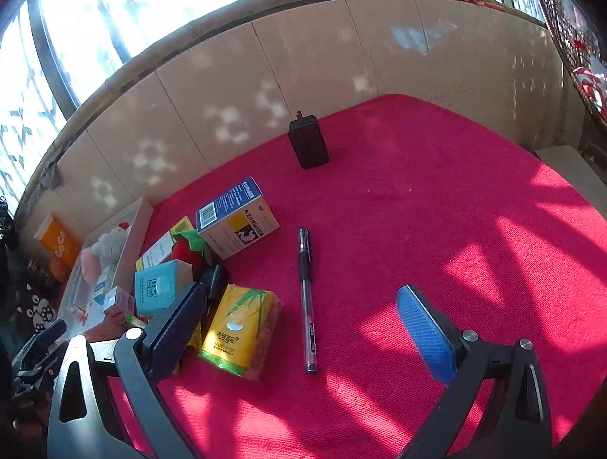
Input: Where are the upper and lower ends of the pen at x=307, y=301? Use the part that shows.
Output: x=302, y=227 and x=311, y=373
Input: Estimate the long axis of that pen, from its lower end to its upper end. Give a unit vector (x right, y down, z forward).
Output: [-0.05, -0.74, 0.67]
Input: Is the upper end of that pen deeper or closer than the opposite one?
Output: deeper
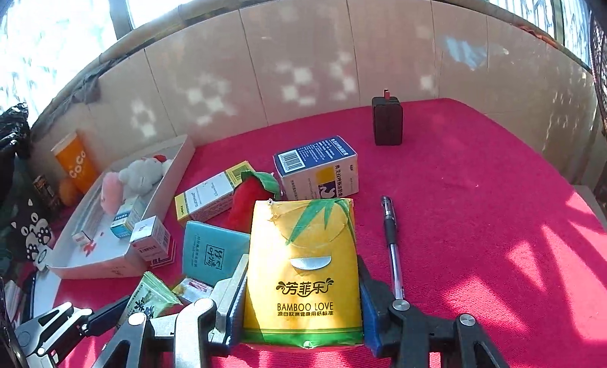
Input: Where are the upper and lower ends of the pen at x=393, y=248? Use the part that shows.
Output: x=385, y=195 and x=398, y=300
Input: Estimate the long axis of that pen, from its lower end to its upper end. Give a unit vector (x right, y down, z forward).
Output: [0.12, -0.64, 0.76]
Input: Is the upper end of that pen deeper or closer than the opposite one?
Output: deeper
